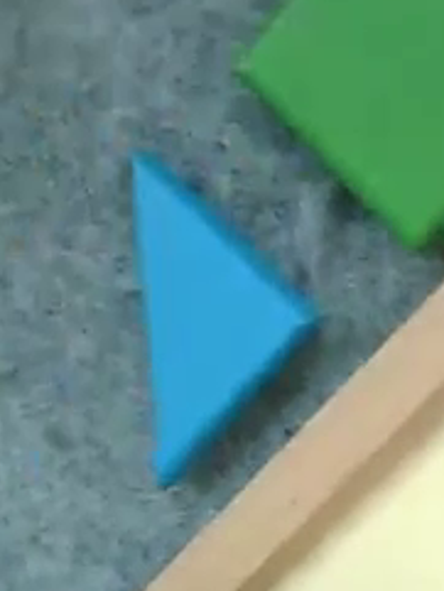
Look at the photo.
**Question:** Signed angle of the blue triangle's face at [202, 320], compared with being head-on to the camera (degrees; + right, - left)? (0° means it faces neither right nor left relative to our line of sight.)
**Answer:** -21

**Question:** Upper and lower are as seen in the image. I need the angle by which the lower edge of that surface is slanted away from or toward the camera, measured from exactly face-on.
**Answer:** away from the camera by 2 deg

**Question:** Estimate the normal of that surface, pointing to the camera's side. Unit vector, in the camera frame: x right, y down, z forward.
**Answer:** [-0.35, 0.01, -0.94]

